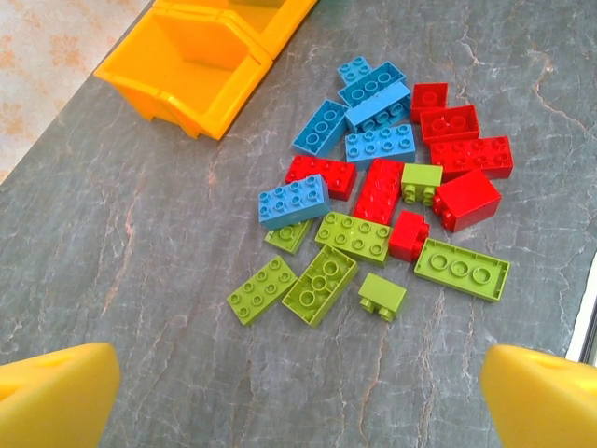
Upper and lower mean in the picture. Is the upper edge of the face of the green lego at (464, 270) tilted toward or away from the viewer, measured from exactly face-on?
away
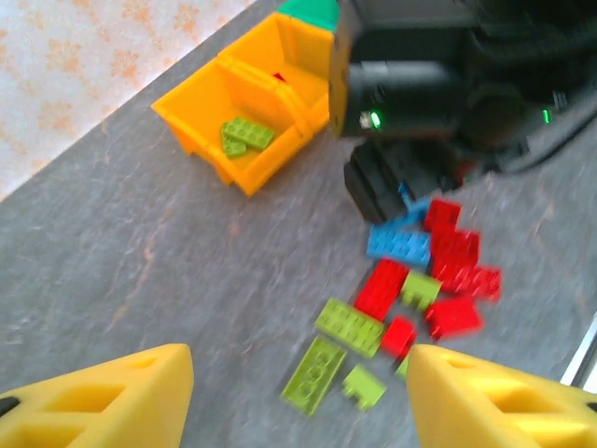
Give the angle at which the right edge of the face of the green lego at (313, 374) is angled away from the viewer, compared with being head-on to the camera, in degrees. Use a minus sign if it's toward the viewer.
-5
